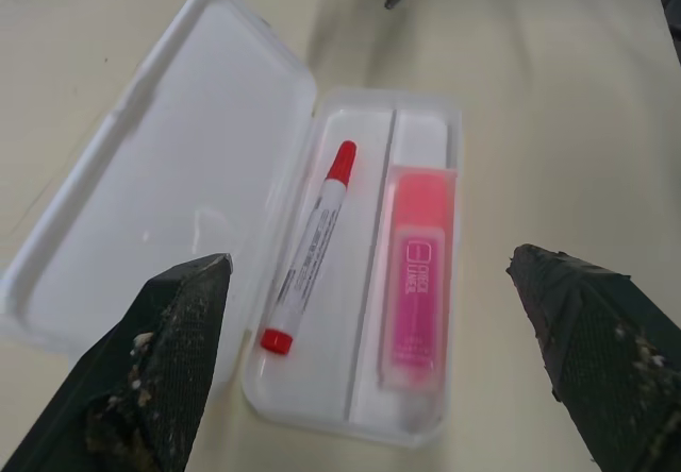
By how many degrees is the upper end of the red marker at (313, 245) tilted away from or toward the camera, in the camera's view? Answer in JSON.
{"direction": "away", "degrees": 28}
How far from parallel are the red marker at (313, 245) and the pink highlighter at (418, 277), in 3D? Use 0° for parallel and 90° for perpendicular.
8 degrees.
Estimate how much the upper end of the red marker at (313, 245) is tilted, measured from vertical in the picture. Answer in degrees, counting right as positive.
20
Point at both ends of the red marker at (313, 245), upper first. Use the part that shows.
(351, 141) and (273, 352)
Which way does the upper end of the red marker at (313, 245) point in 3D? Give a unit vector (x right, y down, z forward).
(0.28, -0.84, 0.47)
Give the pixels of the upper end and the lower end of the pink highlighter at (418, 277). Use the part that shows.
(425, 170) and (410, 390)
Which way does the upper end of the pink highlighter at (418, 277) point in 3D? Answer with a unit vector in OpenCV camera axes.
(0.15, -0.87, 0.47)
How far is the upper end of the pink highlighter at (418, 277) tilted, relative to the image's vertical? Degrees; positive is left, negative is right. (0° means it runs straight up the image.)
-4
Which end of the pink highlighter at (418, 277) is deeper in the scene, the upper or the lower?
Upper.
